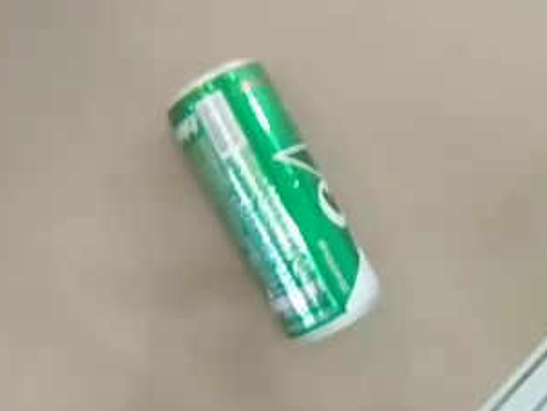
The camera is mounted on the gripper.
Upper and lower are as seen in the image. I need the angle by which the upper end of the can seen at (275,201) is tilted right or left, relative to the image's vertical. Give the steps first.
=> Ends: upper (210,72); lower (342,329)
Result: Left by 27°
